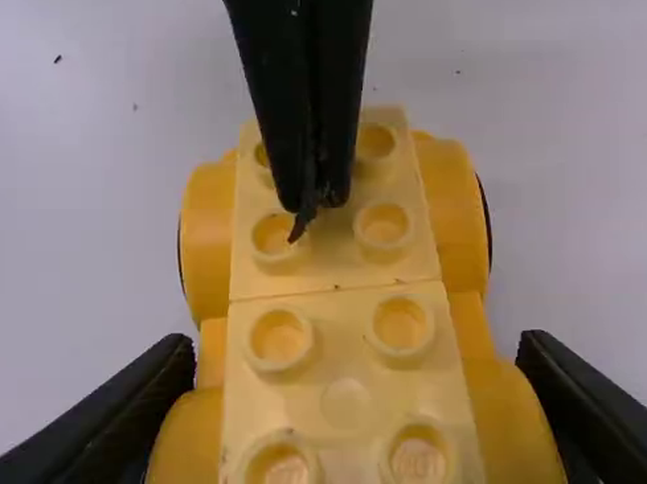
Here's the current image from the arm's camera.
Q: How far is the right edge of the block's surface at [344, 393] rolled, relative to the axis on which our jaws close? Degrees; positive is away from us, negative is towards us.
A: 1
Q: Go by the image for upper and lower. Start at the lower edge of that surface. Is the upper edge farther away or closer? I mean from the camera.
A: farther away
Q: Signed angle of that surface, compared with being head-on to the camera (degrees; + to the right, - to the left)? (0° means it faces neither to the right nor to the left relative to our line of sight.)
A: -1
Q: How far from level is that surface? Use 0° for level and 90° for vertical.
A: 3 degrees
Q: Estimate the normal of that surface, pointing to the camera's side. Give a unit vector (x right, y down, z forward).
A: (-0.05, -0.48, -0.88)
